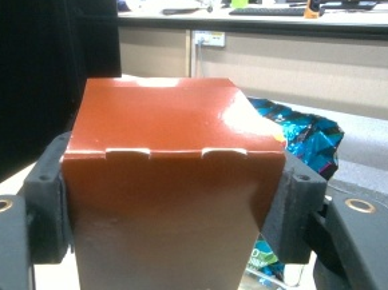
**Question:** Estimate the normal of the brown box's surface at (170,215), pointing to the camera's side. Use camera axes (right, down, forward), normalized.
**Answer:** [0.21, 0.51, -0.84]

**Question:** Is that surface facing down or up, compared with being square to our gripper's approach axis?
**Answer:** Down.

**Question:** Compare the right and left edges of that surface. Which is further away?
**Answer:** Right.

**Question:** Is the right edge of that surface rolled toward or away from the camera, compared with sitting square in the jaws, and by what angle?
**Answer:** Away by 2°.

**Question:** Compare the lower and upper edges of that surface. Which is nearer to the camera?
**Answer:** Upper.

